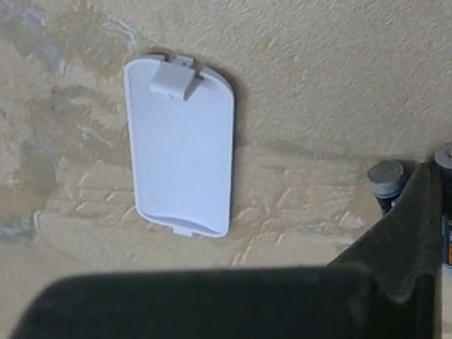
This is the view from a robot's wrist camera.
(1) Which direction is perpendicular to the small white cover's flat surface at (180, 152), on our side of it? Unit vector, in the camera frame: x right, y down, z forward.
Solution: x=-0.39, y=0.66, z=-0.65
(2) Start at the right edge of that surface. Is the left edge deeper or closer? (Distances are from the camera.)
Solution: deeper
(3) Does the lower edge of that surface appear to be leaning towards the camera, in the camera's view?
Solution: nope
